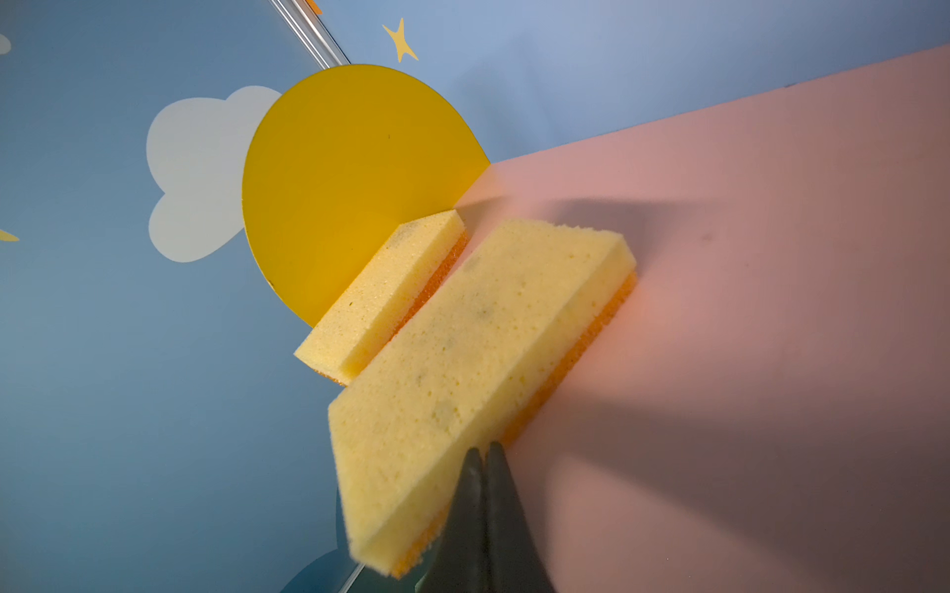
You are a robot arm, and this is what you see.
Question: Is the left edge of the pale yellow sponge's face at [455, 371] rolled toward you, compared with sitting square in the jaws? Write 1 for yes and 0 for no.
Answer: 0

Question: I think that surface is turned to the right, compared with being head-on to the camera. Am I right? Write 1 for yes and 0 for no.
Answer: 0

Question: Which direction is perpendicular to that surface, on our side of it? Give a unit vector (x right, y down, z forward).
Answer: x=-0.55, y=-0.64, z=-0.53

